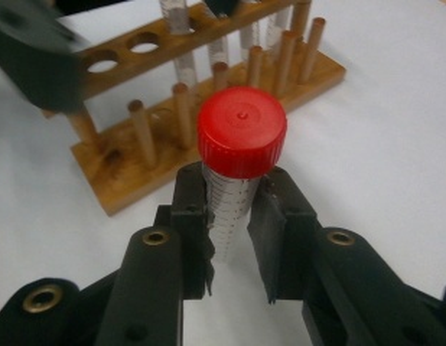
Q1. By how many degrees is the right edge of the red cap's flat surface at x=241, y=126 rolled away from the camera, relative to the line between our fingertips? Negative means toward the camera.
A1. -3

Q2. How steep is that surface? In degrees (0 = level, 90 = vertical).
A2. 13°.

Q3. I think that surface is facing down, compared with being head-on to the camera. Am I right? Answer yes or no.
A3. No.

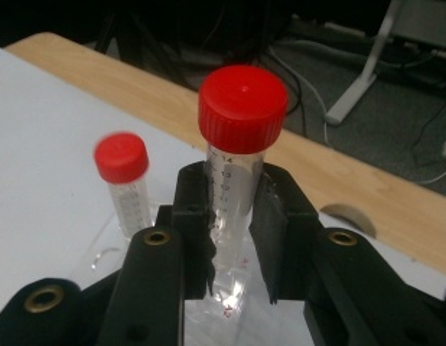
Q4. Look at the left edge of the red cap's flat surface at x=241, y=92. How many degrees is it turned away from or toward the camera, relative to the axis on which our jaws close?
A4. 0°.

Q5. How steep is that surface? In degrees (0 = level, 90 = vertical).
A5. 7°.

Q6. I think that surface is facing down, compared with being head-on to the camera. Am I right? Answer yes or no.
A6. No.

